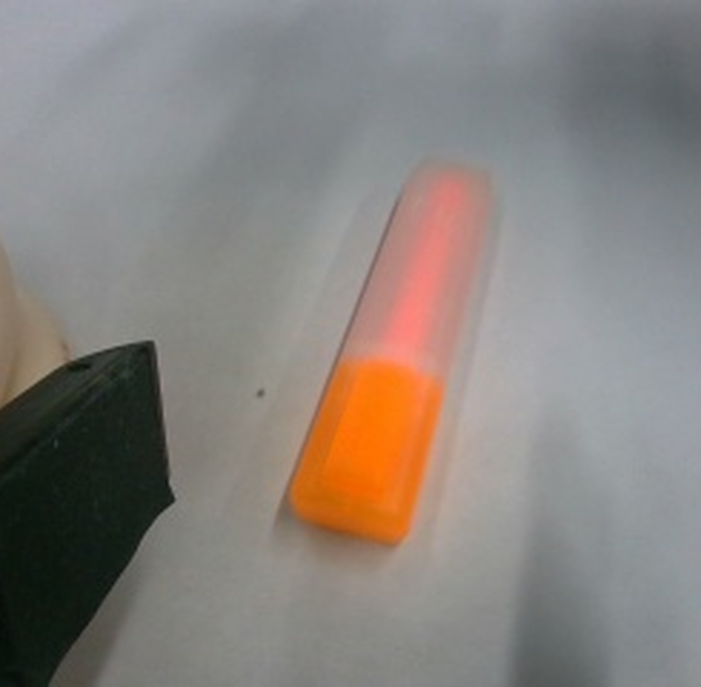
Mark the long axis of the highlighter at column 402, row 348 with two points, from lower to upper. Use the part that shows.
column 344, row 532 and column 460, row 165
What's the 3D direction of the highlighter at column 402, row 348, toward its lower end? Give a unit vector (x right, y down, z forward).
(-0.29, 0.76, -0.58)
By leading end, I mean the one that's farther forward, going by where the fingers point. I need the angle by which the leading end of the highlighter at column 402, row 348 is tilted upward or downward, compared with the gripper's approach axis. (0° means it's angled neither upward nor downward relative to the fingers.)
Up by 34°.
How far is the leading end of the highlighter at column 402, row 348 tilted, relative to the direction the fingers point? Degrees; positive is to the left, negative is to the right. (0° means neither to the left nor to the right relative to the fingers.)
-17
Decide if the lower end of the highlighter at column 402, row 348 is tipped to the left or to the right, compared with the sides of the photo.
Left.
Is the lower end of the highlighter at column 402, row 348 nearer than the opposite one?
Yes.
